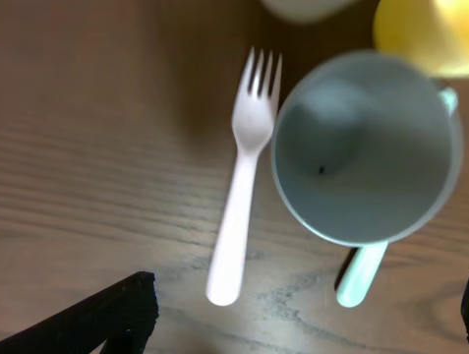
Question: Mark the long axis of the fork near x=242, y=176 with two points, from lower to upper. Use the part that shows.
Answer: x=222, y=305 and x=263, y=50

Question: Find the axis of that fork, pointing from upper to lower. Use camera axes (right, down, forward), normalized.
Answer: x=-0.15, y=0.97, z=0.19

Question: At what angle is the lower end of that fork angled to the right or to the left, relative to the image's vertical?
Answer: 9 deg to the left

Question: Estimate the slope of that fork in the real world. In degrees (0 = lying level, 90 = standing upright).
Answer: 0 deg

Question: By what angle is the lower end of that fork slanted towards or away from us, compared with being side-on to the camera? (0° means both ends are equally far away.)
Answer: 12 deg away from us

